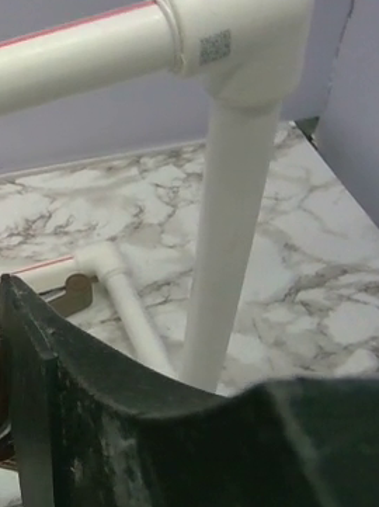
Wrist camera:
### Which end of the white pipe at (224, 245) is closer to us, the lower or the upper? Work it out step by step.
Ends: upper (251, 100); lower (196, 387)
Axis, lower to upper (right, down, forward): [0.08, -0.62, -0.78]
Result: Upper

